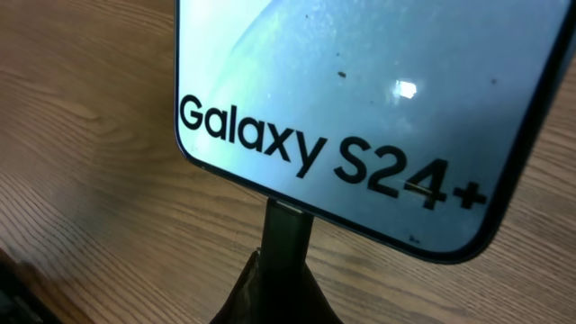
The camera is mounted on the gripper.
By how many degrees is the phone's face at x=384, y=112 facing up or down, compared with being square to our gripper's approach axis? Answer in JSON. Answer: {"direction": "up", "degrees": 12}
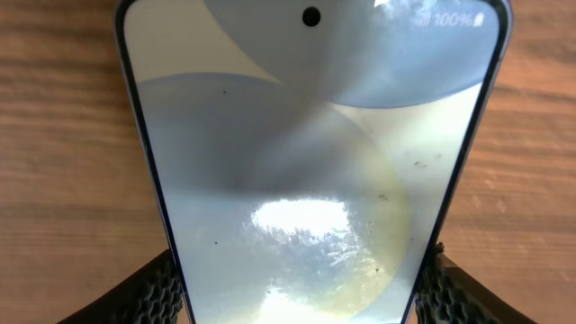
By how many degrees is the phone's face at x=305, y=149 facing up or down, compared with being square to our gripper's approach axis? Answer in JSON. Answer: {"direction": "down", "degrees": 2}
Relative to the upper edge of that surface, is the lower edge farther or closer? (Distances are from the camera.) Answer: farther
